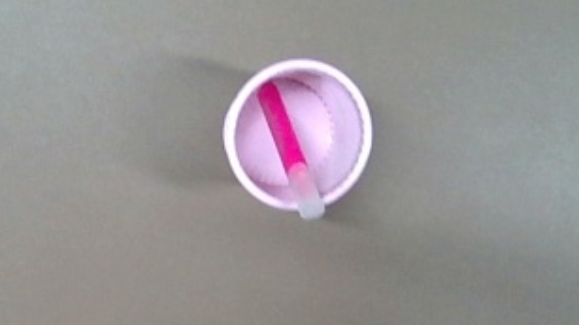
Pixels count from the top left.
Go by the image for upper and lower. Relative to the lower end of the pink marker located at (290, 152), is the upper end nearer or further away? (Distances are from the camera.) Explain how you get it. Ends: upper (263, 83); lower (316, 218)
Axis, lower to upper (right, down, forward): x=-0.28, y=-0.69, z=0.67
Result: further away
